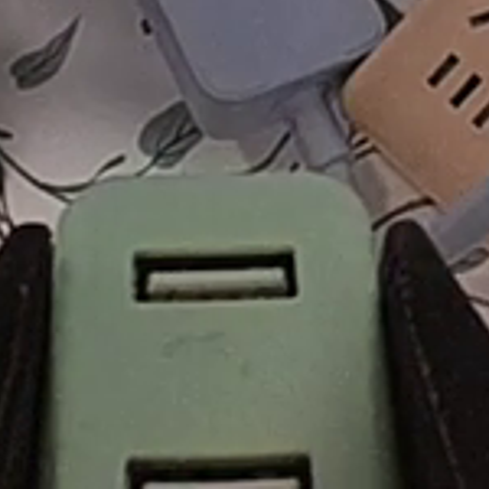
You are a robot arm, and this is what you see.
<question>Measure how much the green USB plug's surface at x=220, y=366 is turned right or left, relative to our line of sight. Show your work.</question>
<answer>Normal (right, down, forward): [0.01, -0.42, -0.91]
Result: 1 deg left</answer>
